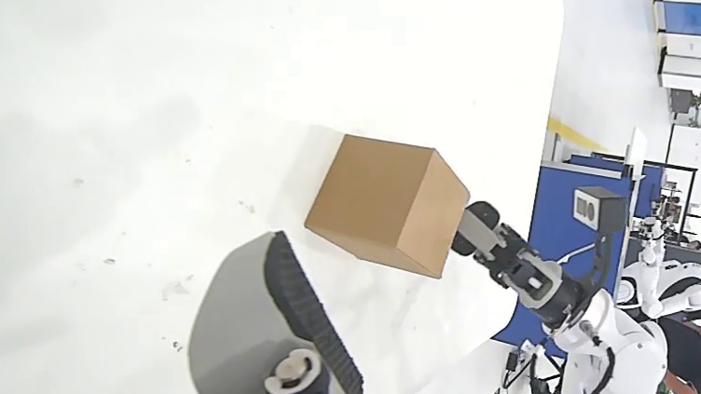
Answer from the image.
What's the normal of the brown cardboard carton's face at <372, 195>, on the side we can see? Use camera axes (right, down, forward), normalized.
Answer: (-0.49, -0.37, -0.79)
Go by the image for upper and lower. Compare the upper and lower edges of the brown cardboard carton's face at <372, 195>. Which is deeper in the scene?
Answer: Upper
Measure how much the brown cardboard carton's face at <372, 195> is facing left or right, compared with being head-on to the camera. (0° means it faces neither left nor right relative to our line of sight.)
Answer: 29 deg left
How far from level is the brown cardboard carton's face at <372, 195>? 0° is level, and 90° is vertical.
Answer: 85 deg
